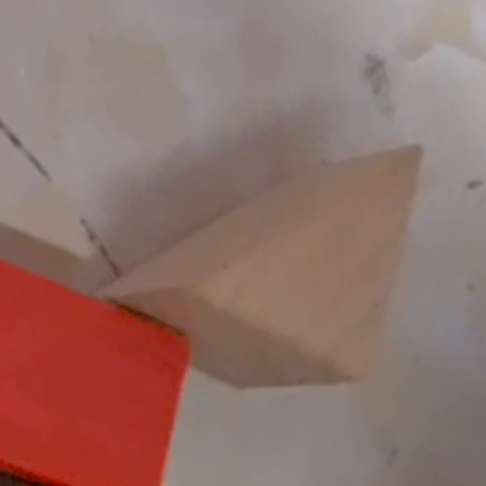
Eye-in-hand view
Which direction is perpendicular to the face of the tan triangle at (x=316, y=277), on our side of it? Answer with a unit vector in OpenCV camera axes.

[0.68, -0.13, -0.72]

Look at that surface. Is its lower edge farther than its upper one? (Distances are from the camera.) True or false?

False

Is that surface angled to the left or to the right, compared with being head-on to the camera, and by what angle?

To the right by 46 degrees

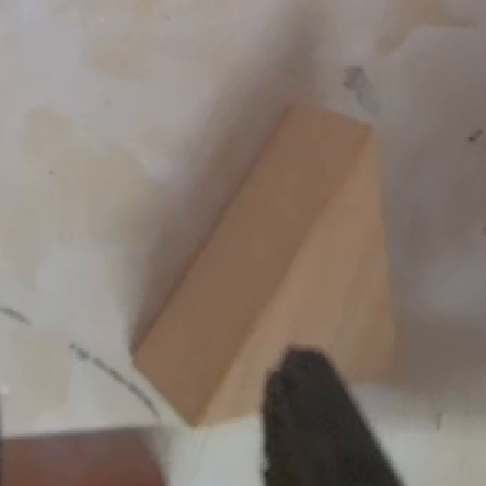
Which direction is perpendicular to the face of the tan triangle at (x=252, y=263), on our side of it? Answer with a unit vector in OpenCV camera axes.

[-0.51, -0.48, -0.72]

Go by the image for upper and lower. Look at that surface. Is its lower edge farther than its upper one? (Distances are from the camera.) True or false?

False

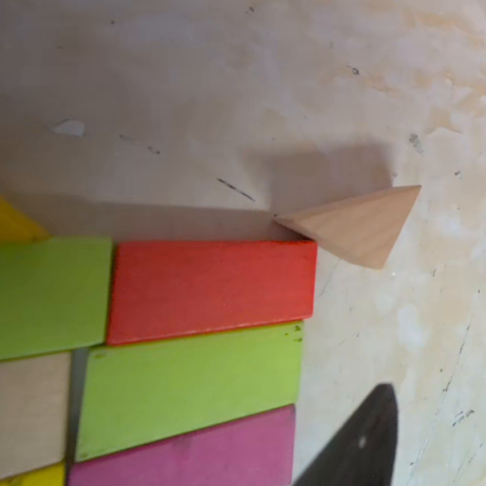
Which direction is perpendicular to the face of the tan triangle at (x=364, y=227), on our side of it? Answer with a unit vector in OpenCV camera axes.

[0.18, 0.06, -0.98]

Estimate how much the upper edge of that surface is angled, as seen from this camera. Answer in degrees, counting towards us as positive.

2

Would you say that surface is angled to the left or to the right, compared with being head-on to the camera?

To the right

